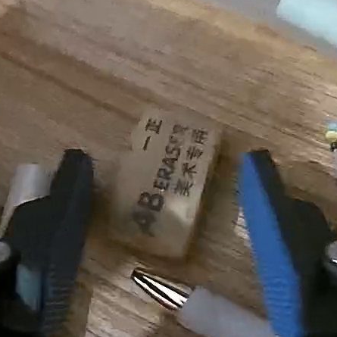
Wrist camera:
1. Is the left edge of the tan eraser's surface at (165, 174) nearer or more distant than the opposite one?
more distant
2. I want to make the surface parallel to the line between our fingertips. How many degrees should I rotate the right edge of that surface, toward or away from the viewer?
turn it 10 degrees away from the viewer
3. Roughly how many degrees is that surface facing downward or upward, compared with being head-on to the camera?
25 degrees up
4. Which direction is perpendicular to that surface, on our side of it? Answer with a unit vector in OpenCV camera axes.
(-0.16, -0.43, -0.89)
